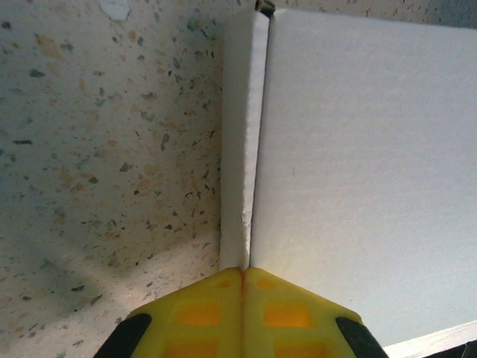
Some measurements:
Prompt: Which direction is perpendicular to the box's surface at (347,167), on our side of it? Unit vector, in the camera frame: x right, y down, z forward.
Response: (0.45, 0.35, -0.82)

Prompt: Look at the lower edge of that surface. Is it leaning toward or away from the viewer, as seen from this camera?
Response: away from the viewer

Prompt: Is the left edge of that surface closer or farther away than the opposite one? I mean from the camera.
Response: closer

